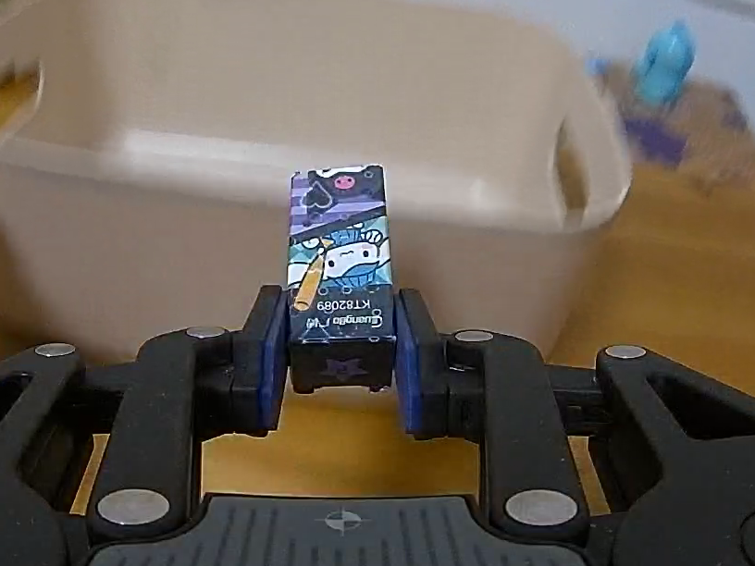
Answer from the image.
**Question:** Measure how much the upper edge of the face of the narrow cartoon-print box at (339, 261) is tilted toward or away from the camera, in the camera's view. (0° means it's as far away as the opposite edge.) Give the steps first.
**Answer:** Normal (right, down, forward): [-0.05, -0.65, -0.76]
Result: 42 degrees away.

